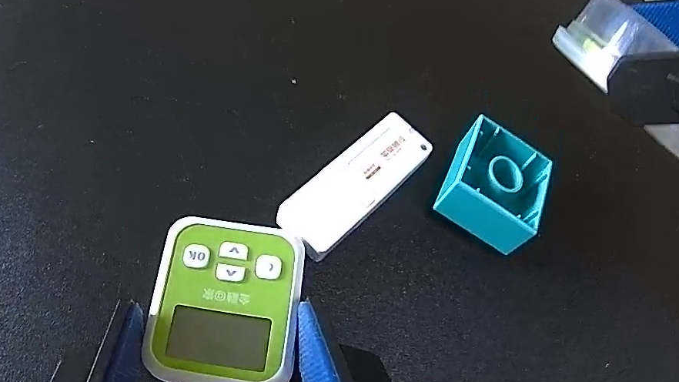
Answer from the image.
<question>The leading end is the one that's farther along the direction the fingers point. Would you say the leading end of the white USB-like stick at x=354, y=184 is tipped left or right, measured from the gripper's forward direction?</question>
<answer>right</answer>
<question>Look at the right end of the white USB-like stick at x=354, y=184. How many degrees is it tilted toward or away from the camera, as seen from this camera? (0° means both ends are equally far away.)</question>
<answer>31° away</answer>
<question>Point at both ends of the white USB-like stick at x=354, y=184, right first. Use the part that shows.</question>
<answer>x=414, y=125 and x=293, y=242</answer>
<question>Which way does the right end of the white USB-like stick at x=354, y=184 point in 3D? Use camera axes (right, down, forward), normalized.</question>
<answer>x=0.65, y=-0.60, z=0.47</answer>
